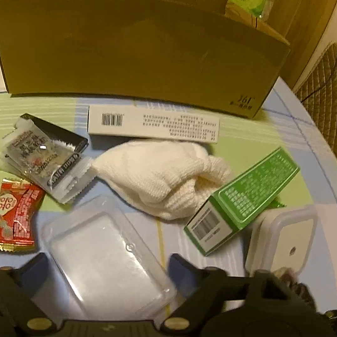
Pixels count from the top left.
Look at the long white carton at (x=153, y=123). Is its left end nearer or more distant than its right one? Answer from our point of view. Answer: nearer
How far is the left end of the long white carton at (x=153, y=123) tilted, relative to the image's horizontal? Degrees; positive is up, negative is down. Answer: 5
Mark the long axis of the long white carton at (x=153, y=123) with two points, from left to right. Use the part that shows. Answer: (x=87, y=119) and (x=218, y=131)
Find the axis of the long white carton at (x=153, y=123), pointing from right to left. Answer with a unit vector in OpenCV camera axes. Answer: (-0.95, -0.05, -0.31)
